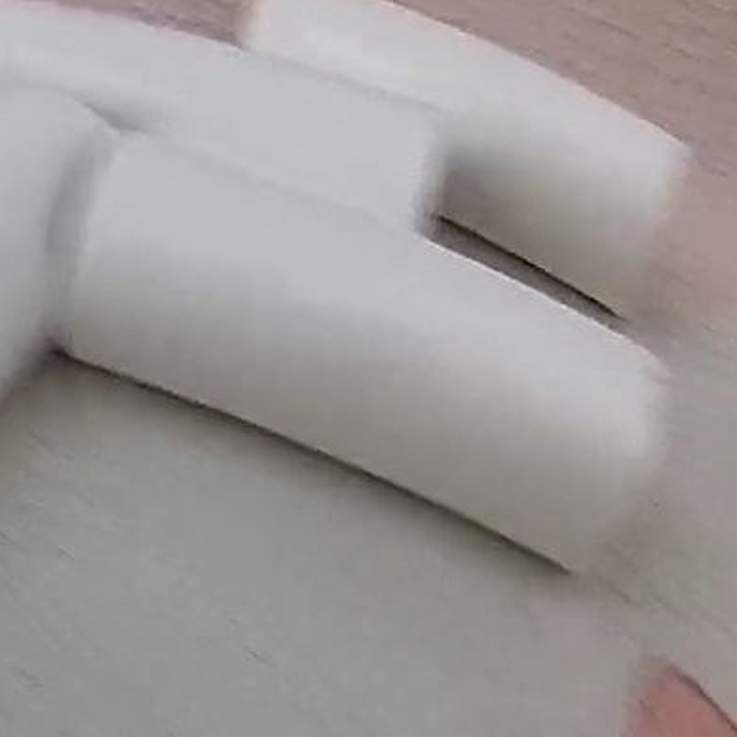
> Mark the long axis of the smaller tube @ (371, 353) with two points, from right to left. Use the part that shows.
(648, 499) and (77, 239)
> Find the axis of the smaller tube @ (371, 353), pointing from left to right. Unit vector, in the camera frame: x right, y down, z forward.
(0.93, 0.36, 0.03)
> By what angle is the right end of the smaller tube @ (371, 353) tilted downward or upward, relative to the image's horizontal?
Downward by 24 deg.
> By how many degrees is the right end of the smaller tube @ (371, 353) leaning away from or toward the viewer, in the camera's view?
Away from the viewer by 2 deg.
